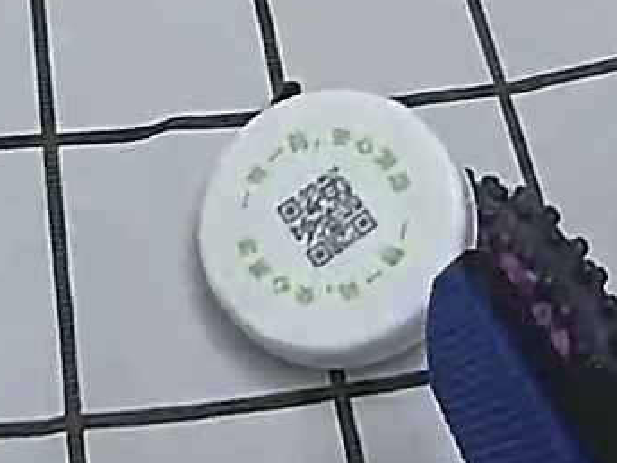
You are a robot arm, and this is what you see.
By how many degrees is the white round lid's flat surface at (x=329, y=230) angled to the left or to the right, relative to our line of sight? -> 9° to the left.
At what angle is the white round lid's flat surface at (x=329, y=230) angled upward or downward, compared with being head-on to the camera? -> 11° upward.
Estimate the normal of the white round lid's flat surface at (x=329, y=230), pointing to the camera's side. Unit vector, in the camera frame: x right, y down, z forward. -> (-0.18, -0.19, -0.97)
